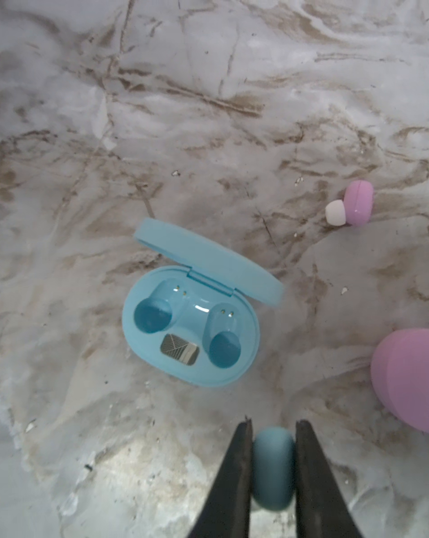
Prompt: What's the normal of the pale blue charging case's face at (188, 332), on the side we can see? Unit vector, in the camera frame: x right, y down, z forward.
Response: x=-0.09, y=-0.18, z=-0.98

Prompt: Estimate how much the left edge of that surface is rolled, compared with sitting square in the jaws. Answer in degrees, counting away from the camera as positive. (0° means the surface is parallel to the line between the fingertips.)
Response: -5

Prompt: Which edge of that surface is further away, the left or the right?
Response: Left.

